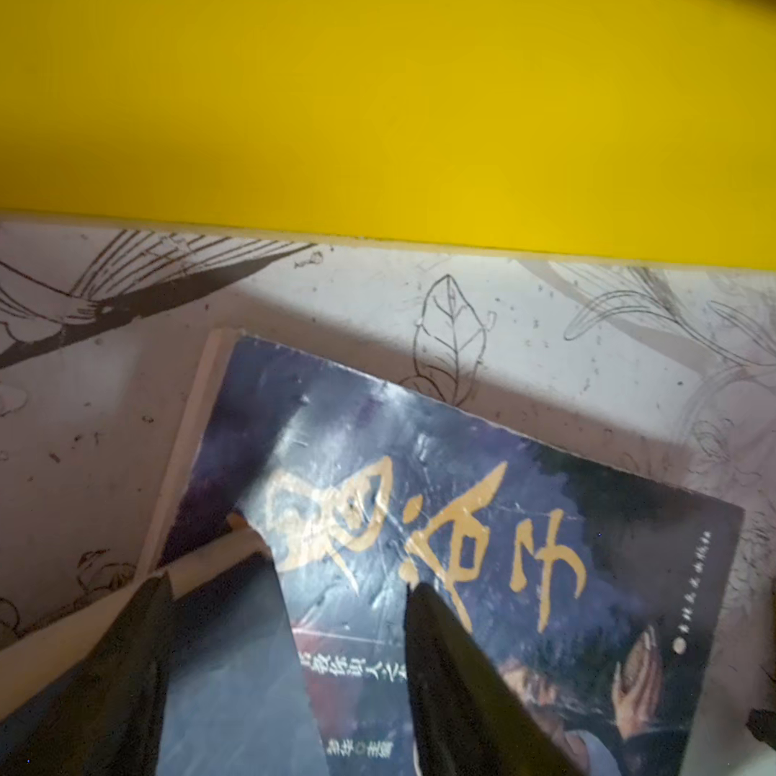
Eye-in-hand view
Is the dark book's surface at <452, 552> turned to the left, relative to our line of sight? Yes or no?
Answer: no
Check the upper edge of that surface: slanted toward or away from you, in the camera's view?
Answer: toward me
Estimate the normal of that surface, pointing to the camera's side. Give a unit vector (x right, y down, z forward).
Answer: [0.49, 0.16, -0.85]
